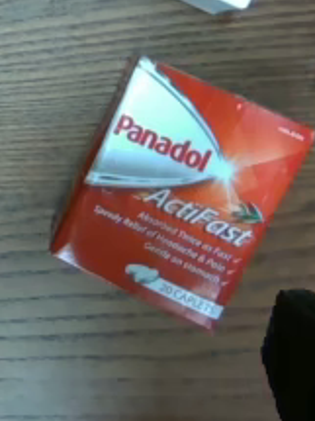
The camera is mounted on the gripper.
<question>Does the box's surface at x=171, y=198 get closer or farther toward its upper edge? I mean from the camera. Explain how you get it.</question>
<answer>Normal (right, down, forward): x=0.11, y=0.23, z=-0.97
Result: closer</answer>
